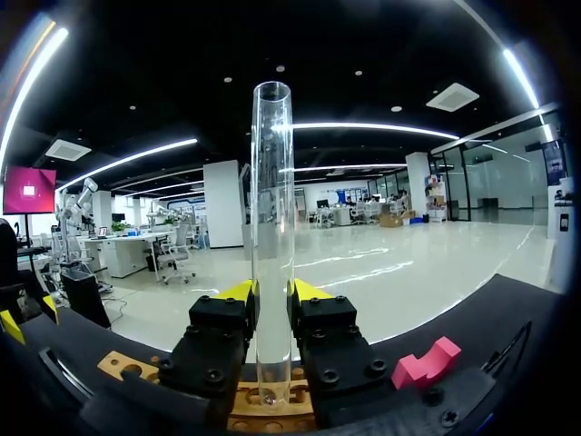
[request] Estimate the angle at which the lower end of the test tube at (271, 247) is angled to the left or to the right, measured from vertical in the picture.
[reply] 0°.
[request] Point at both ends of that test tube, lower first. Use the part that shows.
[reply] (272, 408) and (274, 82)
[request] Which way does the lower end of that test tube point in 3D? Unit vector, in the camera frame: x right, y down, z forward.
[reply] x=-0.01, y=1.00, z=-0.03
